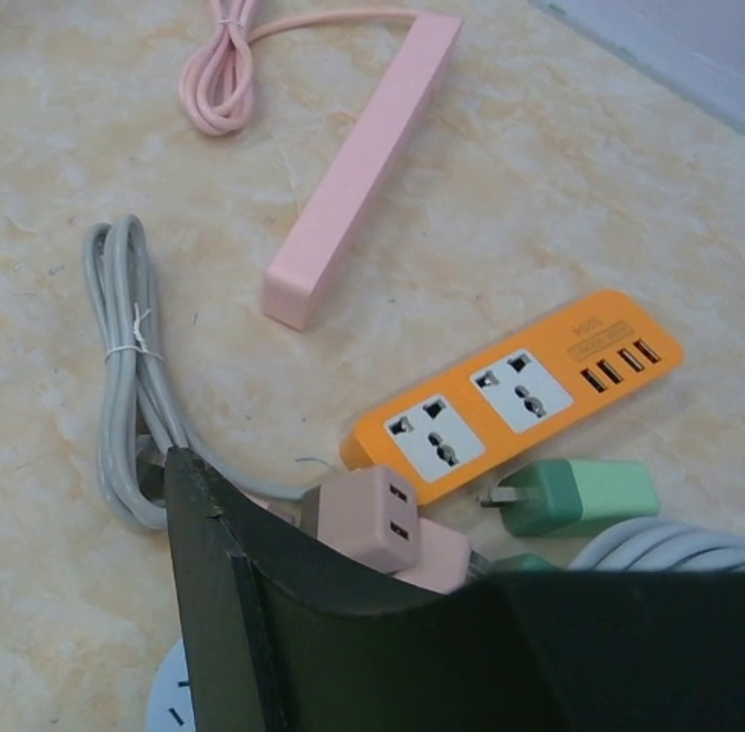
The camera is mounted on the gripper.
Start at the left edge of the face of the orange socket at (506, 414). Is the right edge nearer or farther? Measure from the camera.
Farther.

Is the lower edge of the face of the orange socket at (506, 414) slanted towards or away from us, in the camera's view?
Towards us.

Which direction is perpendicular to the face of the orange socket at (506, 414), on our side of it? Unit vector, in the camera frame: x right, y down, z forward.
x=0.23, y=-0.45, z=-0.86

